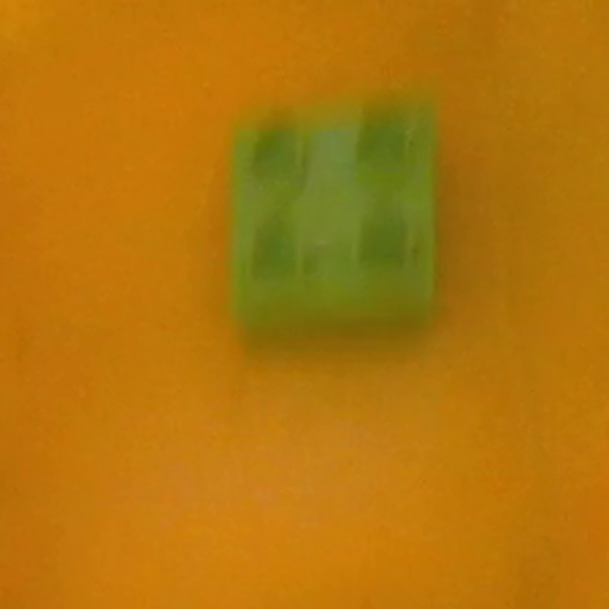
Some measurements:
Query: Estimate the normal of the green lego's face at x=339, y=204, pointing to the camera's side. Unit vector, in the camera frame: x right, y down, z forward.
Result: [-0.12, -0.26, -0.96]
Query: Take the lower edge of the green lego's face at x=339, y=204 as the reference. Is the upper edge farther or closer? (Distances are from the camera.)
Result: farther
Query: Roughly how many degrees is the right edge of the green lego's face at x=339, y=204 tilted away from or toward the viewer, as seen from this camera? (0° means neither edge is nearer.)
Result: toward by 6 degrees
